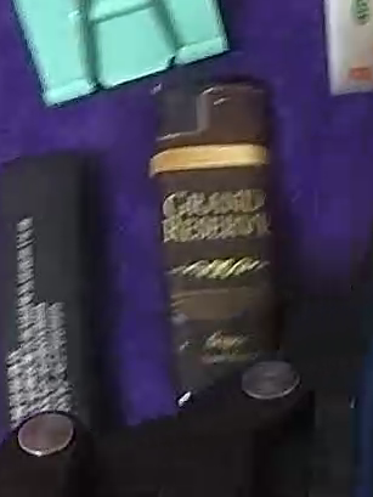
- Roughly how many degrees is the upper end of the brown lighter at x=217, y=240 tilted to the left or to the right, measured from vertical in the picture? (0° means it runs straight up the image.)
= To the left by 2 deg.
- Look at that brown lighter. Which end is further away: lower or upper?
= The upper end.
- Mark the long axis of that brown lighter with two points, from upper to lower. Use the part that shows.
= x=217, y=79 and x=226, y=400
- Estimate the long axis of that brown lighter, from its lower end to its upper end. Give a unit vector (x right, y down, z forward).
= [0.01, -0.97, 0.26]
